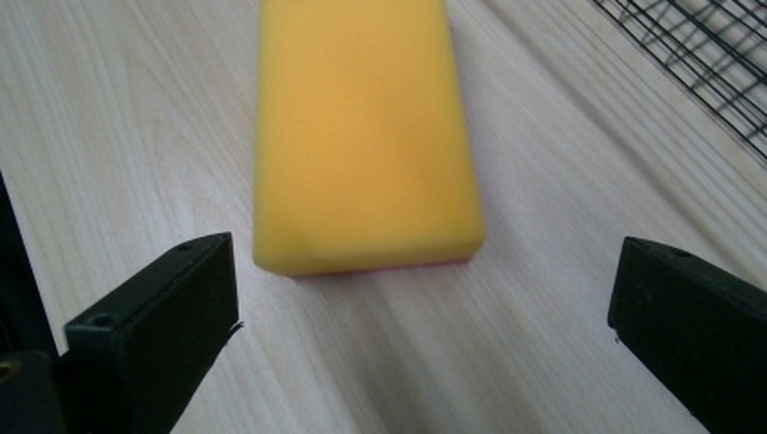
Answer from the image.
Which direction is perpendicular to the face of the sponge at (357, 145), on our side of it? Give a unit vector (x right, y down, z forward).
[-0.06, -0.26, -0.96]
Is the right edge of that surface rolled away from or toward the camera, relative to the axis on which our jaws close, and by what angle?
4° toward
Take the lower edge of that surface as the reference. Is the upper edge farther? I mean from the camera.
yes
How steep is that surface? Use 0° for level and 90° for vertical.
2°
